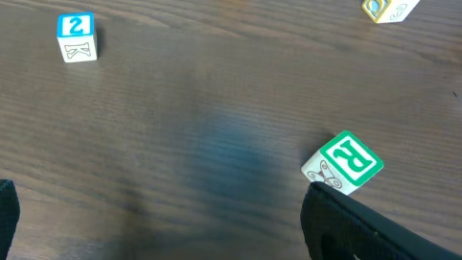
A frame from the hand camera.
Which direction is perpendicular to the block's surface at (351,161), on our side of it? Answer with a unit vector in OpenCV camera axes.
x=0.18, y=-0.49, z=-0.85
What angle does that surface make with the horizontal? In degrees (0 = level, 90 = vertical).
2°
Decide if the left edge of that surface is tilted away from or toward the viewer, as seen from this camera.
Toward
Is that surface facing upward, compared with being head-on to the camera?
Yep
